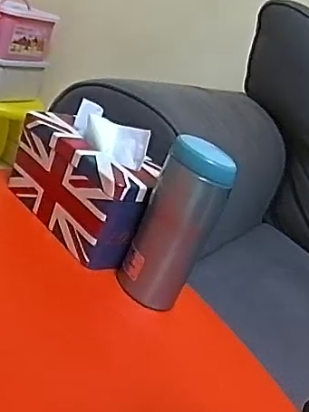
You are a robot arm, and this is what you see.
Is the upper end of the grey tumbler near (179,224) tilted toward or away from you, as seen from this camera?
Toward
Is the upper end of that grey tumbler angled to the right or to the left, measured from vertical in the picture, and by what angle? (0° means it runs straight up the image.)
Right by 24°
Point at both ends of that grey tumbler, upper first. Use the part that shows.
(213,144) and (141,303)
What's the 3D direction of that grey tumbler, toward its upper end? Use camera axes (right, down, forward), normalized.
(0.40, -0.85, -0.34)
